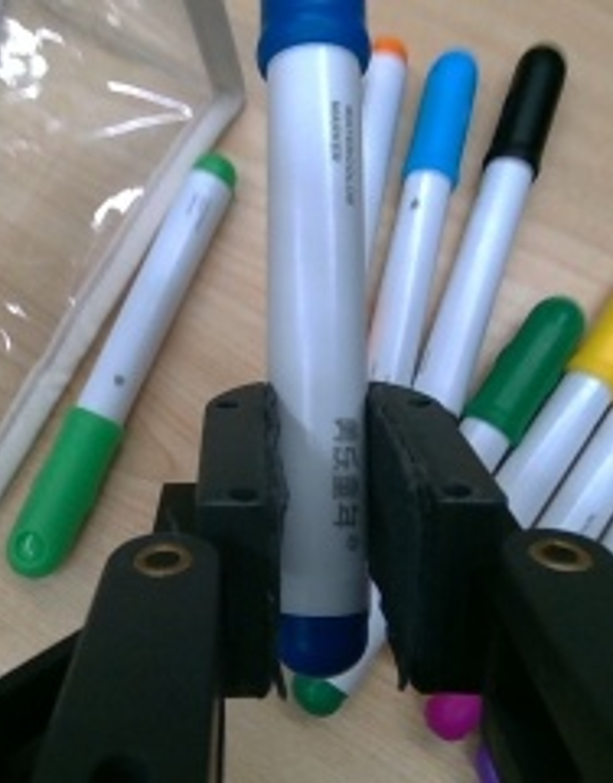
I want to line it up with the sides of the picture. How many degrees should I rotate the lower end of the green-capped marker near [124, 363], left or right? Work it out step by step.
Ends: lower [25, 575]; upper [220, 157]
Result: Turn it right by 25°
